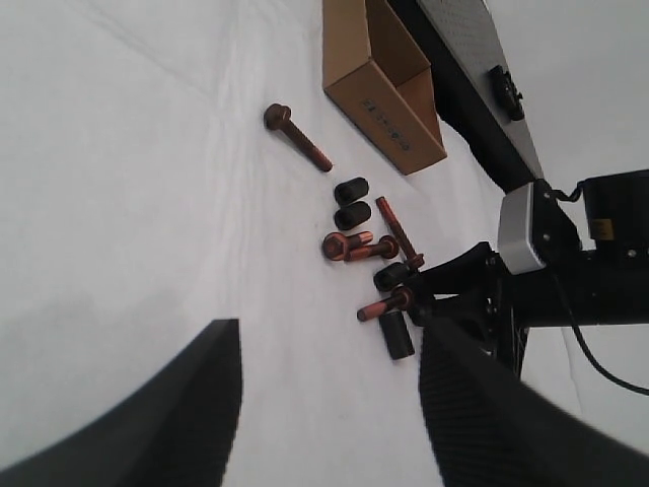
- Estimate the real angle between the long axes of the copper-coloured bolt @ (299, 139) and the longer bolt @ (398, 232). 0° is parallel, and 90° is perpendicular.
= 51 deg.
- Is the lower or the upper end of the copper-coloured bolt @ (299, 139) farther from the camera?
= Lower.
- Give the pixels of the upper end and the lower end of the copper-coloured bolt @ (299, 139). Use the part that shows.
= (268, 107) and (329, 170)
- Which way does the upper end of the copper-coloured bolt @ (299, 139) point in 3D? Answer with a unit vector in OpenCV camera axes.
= [-0.50, -0.39, -0.77]
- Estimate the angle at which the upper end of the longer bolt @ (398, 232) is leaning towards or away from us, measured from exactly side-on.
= 6 deg towards.
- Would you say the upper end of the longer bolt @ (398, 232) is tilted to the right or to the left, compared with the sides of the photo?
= Left.
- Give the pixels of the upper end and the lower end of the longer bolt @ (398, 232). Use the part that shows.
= (378, 198) and (418, 267)
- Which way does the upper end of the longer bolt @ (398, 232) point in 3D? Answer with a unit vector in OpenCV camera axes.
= [-0.50, -0.86, -0.05]
